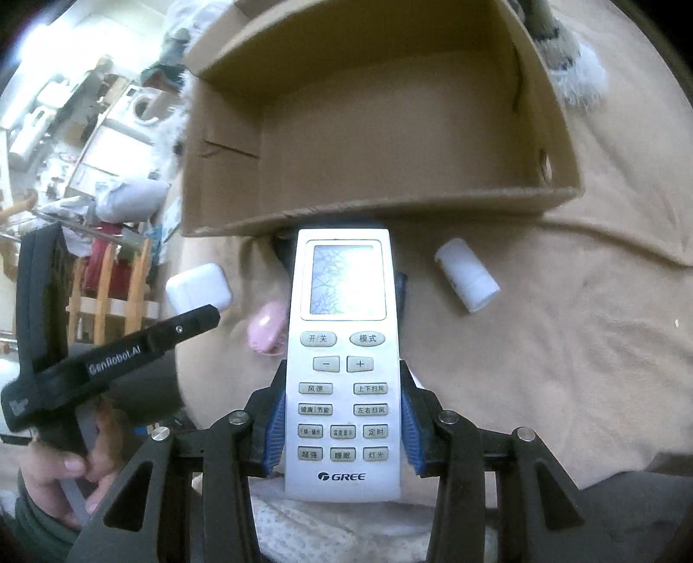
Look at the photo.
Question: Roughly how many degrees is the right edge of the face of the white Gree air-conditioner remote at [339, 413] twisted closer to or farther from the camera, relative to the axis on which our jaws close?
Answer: Closer to the camera by 1 degree

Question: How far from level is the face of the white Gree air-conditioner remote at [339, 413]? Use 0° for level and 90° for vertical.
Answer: 28 degrees

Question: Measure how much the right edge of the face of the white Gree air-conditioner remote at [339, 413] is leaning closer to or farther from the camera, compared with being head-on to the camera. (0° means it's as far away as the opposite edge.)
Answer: Closer to the camera by 2 degrees

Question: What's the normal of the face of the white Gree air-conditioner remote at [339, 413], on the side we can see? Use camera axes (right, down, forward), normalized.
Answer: x=-0.01, y=-0.46, z=-0.89

